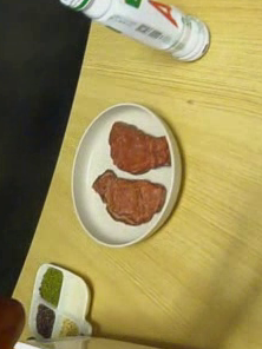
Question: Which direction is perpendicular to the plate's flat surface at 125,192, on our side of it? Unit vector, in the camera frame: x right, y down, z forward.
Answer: x=-0.75, y=-0.07, z=-0.66

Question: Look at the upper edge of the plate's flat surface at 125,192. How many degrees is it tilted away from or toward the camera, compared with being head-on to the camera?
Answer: 4° away

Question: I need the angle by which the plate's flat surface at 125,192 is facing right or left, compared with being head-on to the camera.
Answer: 49° left

